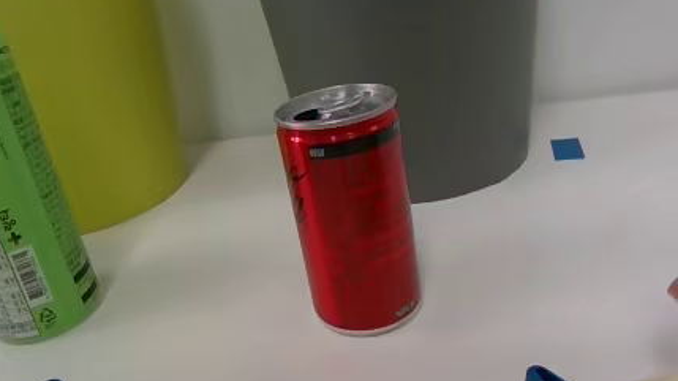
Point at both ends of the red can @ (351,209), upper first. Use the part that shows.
(331,87) and (371,332)
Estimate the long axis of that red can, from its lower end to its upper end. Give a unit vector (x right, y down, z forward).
(-0.16, -0.91, -0.39)
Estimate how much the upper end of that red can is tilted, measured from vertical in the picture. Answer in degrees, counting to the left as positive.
9
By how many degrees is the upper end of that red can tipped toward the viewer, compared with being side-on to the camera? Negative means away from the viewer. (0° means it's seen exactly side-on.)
26
